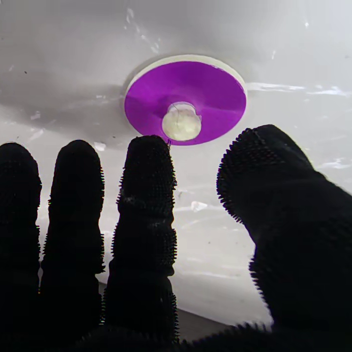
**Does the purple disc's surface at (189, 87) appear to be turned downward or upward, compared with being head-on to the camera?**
down

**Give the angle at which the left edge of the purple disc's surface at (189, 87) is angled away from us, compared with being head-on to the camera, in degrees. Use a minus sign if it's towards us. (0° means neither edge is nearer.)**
5

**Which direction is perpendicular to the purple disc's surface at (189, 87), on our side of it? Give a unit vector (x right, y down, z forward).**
(-0.13, 0.79, -0.59)

